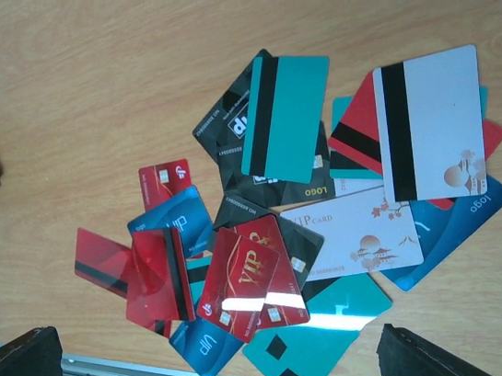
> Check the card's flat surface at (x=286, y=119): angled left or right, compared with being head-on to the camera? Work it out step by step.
Normal (right, down, forward): x=-0.38, y=0.06, z=-0.92
Result: Left
